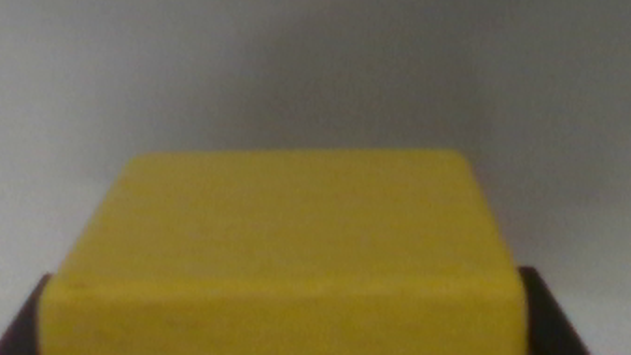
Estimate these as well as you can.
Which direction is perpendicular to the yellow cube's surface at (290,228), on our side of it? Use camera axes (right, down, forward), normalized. (-0.01, -0.95, -0.31)
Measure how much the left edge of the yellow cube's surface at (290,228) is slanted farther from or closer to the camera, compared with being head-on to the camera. Farther from the camera by 2 degrees.
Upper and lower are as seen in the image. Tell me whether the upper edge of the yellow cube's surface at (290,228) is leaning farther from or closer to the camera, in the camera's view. Farther from the camera.
